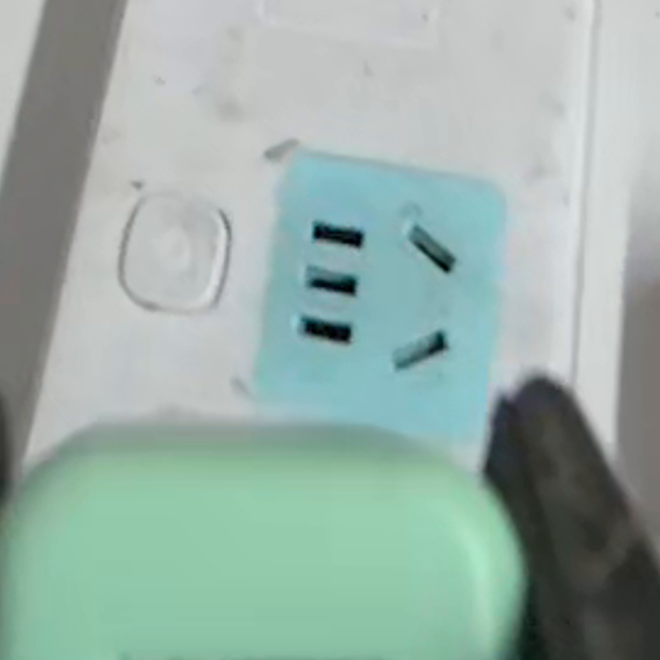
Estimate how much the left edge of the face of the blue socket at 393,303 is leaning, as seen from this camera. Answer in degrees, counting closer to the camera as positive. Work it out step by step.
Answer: Normal (right, down, forward): (-0.07, -0.19, -0.98)
Result: -2
